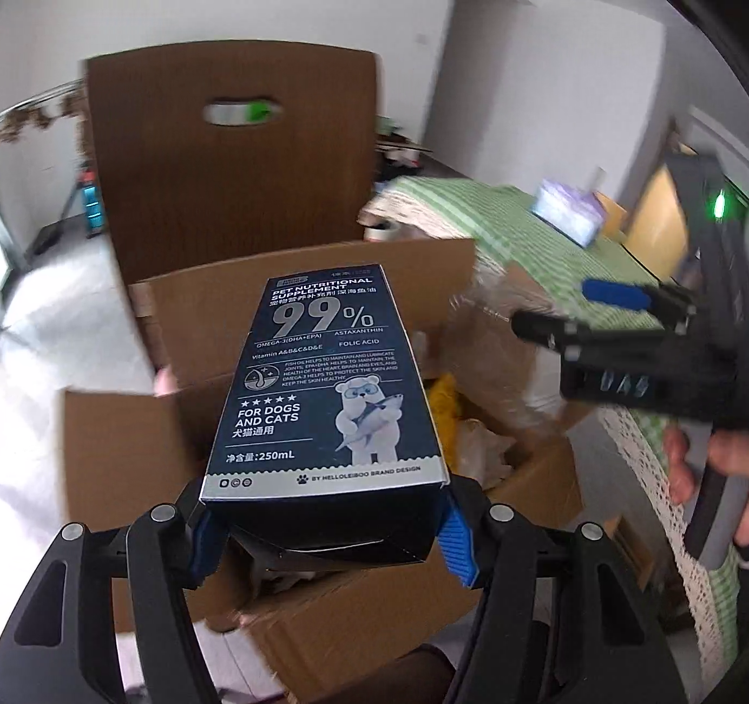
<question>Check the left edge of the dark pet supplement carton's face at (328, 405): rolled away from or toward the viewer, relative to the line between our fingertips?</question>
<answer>Away from the viewer</answer>
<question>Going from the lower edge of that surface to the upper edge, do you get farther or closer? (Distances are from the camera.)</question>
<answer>Farther</answer>
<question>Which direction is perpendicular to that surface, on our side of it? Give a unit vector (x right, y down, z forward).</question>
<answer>x=-0.05, y=-0.79, z=-0.61</answer>
